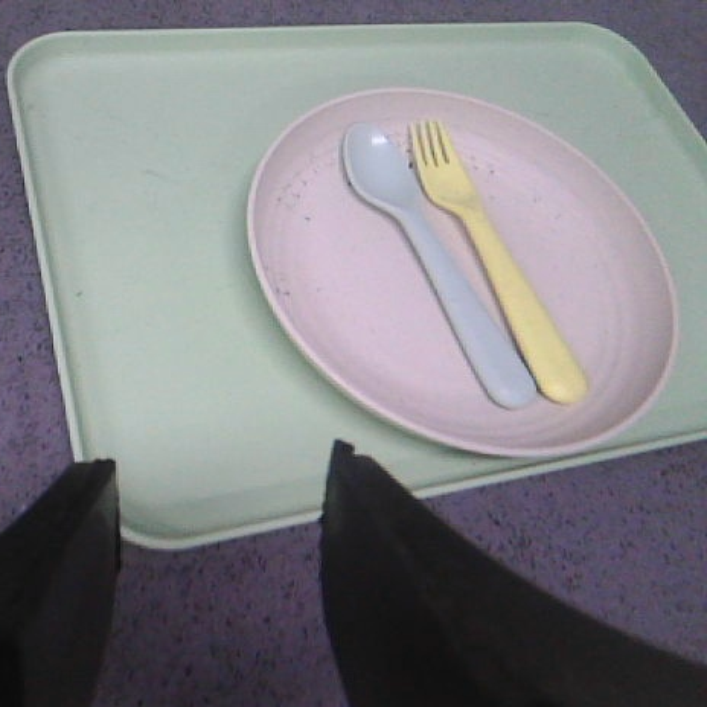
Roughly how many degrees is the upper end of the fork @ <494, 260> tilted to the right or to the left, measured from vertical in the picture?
30° to the left
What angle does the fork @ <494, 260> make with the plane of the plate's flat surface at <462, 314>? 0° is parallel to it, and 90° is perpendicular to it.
2°
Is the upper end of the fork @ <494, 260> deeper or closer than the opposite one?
deeper
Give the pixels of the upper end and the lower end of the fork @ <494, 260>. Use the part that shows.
<416, 123> and <576, 401>
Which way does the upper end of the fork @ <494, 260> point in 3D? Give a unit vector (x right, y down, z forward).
x=-0.36, y=-0.85, z=0.39
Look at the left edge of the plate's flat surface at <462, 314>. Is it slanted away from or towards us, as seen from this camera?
towards us
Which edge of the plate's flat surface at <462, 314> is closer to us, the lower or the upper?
the lower edge
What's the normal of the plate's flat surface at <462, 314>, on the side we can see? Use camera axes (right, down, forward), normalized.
x=0.23, y=-0.45, z=-0.86
